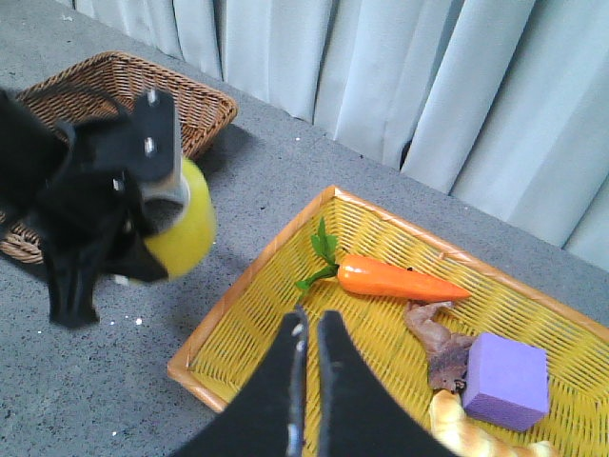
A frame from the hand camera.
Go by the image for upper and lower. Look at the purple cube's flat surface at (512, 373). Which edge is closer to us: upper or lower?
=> Lower
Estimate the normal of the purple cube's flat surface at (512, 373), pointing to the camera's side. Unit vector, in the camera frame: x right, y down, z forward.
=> (0.04, -0.63, -0.77)
